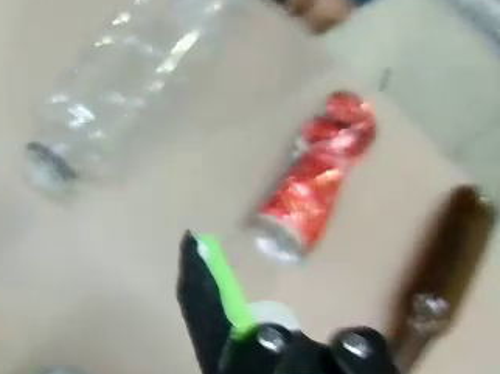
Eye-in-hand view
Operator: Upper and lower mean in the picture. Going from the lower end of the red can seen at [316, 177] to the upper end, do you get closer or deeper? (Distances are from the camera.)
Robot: Deeper.
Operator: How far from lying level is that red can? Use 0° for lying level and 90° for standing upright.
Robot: 3 degrees.
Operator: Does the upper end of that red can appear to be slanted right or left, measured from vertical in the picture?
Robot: Right.
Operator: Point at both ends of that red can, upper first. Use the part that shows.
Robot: [355, 95] and [272, 256]
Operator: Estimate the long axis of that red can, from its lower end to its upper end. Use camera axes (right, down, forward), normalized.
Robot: x=0.47, y=-0.77, z=0.42
